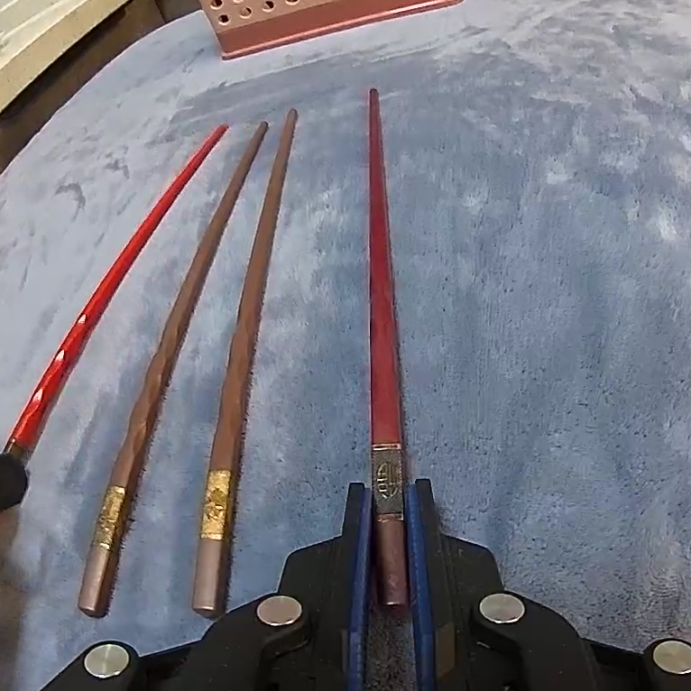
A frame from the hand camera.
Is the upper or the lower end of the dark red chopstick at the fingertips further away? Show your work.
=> Ends: upper (374, 88); lower (392, 609)
Axis, lower to upper (right, down, forward): x=0.02, y=-0.75, z=0.66
Result: The upper end
